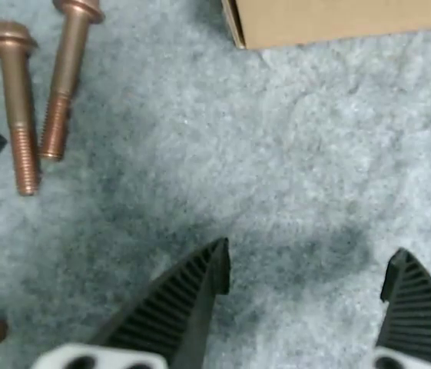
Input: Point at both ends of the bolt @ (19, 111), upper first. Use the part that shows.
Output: (11, 21) and (28, 195)
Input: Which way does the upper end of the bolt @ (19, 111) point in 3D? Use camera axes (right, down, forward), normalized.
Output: (-0.15, -0.99, 0.08)
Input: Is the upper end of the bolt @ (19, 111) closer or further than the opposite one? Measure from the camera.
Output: Further.
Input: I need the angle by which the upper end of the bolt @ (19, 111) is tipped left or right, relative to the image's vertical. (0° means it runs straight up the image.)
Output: Left by 6 degrees.
